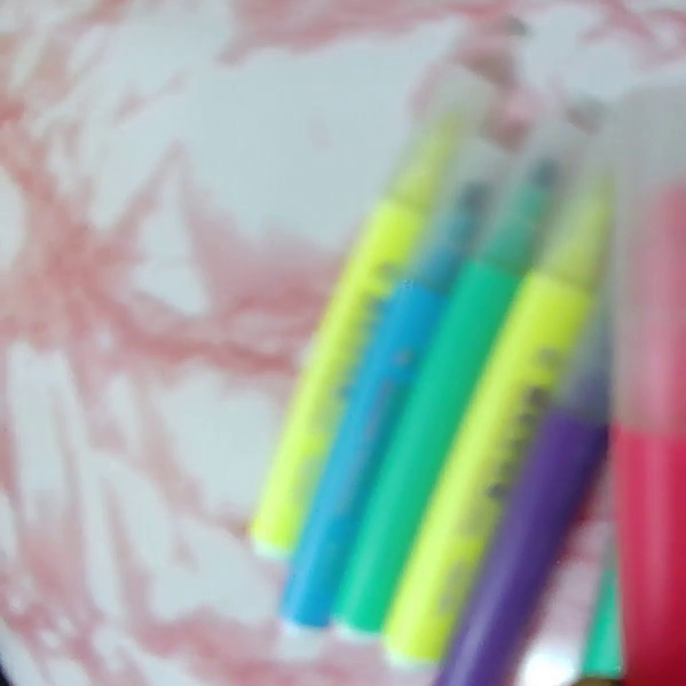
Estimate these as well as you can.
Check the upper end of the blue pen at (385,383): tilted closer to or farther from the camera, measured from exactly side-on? Closer
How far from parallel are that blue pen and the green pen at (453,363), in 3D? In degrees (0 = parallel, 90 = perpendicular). 2 deg
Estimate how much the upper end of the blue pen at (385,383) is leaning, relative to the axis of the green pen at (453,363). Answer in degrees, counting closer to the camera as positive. 2
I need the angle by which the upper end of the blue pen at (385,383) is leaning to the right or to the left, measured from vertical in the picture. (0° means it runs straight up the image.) 22 deg right
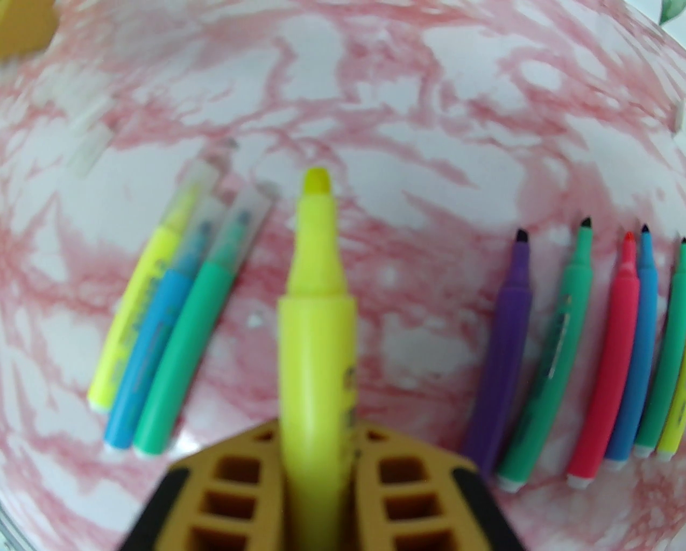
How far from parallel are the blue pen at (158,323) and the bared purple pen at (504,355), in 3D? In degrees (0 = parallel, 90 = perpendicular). 9 deg
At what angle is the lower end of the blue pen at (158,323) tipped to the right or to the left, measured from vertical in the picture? 23 deg left
